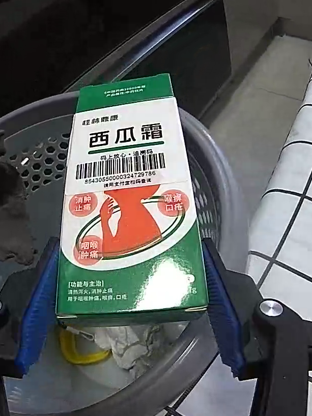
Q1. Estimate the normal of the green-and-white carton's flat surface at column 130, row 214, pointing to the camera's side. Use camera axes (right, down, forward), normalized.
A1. x=-0.08, y=-0.49, z=-0.87

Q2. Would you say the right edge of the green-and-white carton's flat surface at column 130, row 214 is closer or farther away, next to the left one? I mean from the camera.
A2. Closer

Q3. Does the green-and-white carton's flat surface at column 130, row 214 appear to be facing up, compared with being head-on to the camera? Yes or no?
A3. Yes

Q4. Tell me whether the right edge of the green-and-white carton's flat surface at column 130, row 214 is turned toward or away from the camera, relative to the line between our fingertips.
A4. Toward

